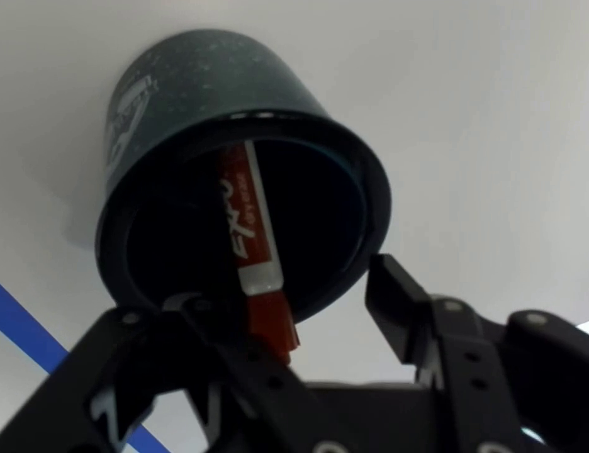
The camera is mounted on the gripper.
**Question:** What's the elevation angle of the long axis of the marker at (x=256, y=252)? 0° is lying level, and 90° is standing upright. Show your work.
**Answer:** Ends: upper (x=232, y=144); lower (x=282, y=364)
Axis, lower to upper (right, down, forward): x=-0.22, y=-0.98, z=0.01
Up: x=0.31, y=0.63, z=-0.71
Result: 44°

